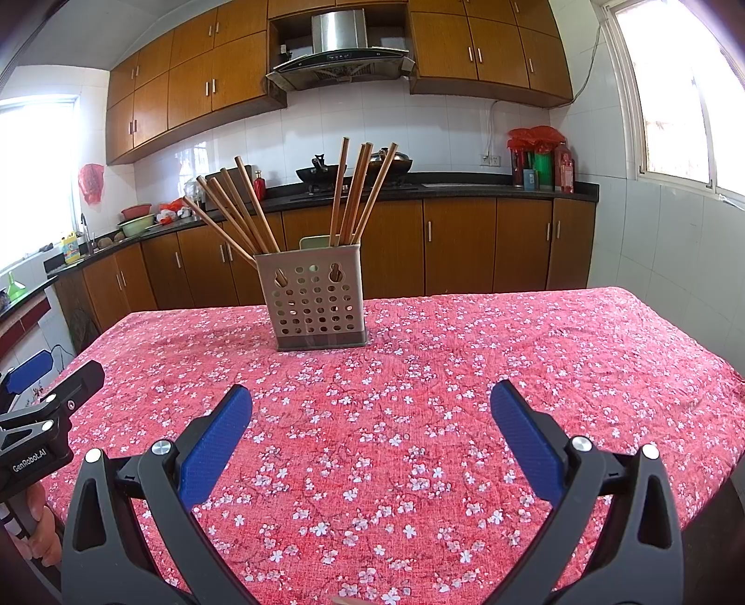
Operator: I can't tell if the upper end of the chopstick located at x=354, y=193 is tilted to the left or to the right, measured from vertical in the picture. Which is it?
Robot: Right.
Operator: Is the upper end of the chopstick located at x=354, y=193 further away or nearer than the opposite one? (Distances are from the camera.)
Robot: Nearer.
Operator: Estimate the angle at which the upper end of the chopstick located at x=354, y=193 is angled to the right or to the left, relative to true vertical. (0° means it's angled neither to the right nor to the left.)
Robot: 17° right.
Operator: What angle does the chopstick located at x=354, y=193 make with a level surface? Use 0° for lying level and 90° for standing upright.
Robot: 64°.
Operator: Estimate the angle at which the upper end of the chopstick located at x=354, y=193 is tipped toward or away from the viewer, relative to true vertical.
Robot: 21° toward.
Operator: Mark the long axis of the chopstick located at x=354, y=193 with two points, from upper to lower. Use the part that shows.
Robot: x=368, y=142 and x=342, y=245
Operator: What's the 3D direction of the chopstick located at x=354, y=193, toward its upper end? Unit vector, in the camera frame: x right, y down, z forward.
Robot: [0.25, -0.70, -0.67]
